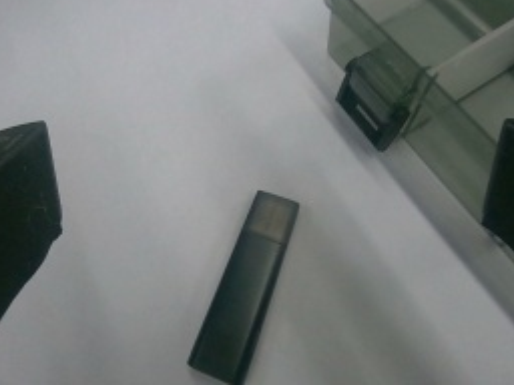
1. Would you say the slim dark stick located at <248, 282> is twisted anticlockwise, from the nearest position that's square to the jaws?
no
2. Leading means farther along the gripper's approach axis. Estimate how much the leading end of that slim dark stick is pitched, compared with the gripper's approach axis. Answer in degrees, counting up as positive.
48
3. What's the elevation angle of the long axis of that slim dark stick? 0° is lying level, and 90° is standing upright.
1 degree
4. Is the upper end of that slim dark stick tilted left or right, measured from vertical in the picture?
right
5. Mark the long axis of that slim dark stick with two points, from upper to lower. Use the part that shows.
<277, 195> and <216, 378>
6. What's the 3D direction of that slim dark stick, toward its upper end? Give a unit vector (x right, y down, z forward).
(0.32, -0.90, 0.31)
